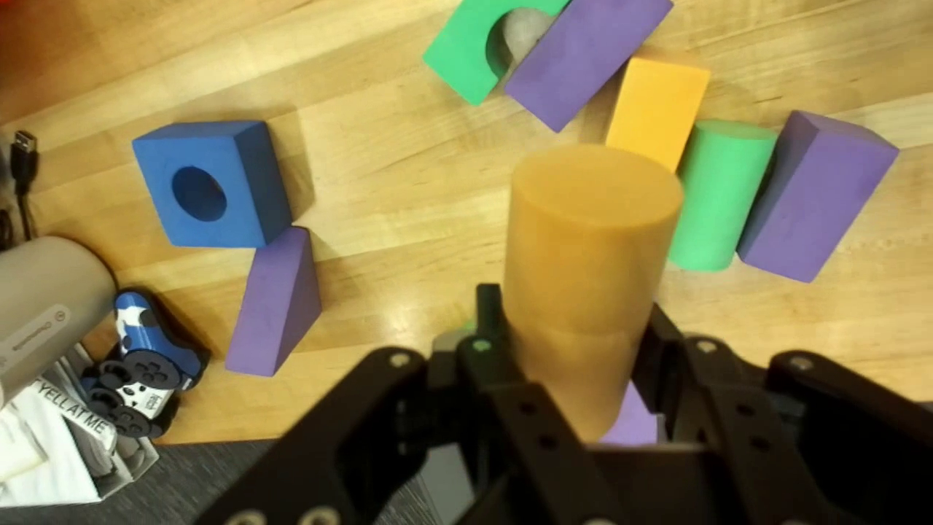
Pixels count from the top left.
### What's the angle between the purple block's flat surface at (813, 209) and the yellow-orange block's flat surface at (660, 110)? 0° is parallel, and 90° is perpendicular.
2 degrees

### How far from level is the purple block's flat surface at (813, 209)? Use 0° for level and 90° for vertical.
1 degree

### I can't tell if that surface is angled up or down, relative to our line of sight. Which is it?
down

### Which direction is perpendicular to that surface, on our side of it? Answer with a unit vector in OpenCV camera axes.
[-0.21, 0.49, -0.84]

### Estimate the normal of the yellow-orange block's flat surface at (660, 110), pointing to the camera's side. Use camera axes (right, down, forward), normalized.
[-0.20, 0.53, -0.83]

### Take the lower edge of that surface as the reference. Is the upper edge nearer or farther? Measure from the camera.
nearer

